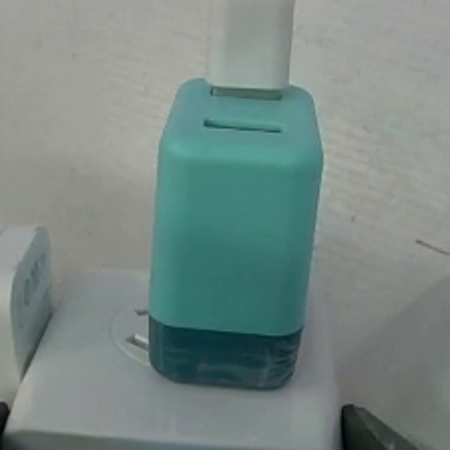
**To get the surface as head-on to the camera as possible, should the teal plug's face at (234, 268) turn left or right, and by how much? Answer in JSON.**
{"turn": "right", "degrees": 2}

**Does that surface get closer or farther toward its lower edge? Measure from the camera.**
farther

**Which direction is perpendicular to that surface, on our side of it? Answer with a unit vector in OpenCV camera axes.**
x=-0.04, y=0.38, z=-0.92

